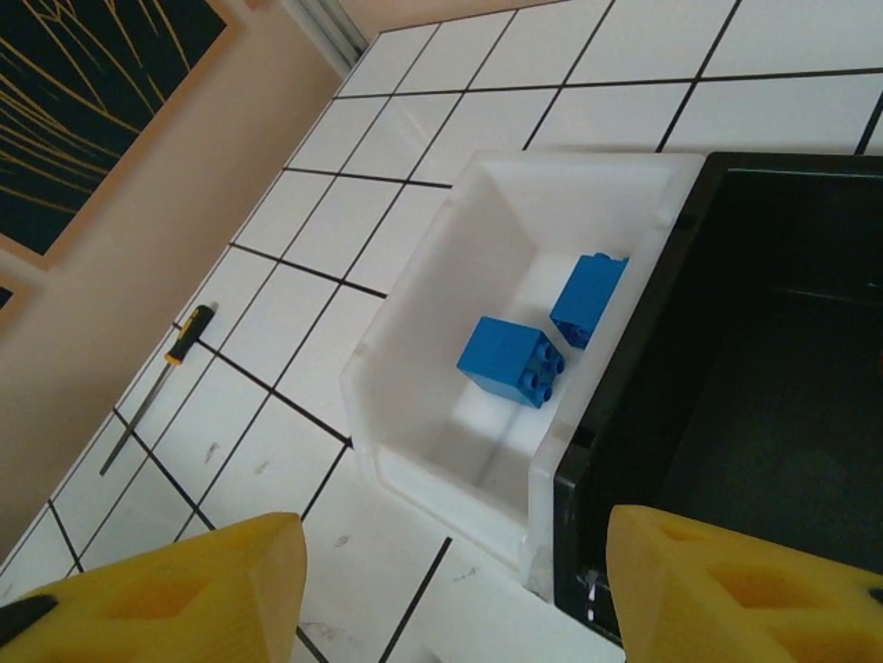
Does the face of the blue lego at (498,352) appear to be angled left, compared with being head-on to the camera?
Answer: Yep
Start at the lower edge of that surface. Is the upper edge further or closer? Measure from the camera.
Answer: Further
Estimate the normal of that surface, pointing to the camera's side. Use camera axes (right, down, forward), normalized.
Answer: [-0.52, -0.37, -0.77]
